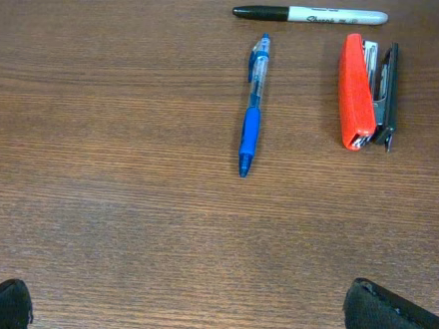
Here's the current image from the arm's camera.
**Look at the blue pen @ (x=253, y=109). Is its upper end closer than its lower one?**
Nope.

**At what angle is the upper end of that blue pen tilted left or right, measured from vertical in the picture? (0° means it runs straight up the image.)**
Right by 7°.

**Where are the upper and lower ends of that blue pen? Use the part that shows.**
(x=262, y=34) and (x=244, y=177)

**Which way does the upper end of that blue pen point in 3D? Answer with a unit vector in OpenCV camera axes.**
x=0.15, y=-0.84, z=0.53

